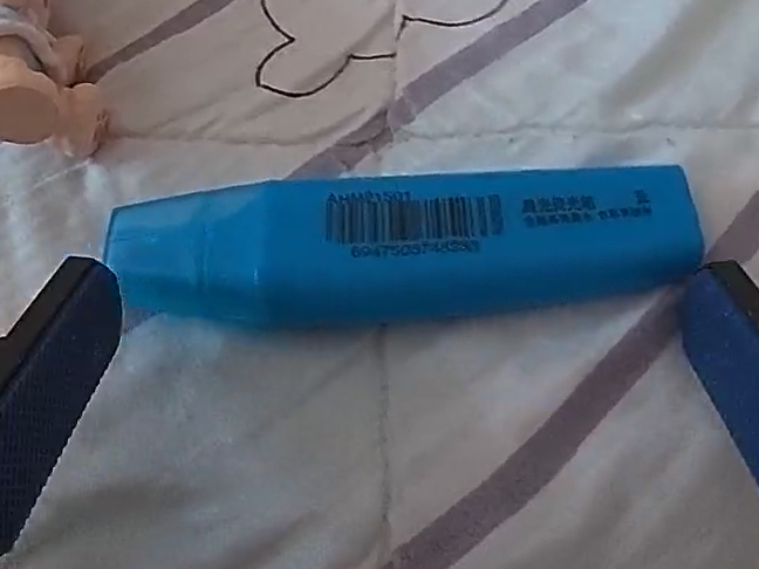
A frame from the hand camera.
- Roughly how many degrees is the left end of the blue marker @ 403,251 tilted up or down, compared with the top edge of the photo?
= down by 4 deg
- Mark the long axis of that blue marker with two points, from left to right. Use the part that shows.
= 104,263 and 700,218
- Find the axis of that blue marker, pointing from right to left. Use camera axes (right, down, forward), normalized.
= x=-1.00, y=0.07, z=0.02
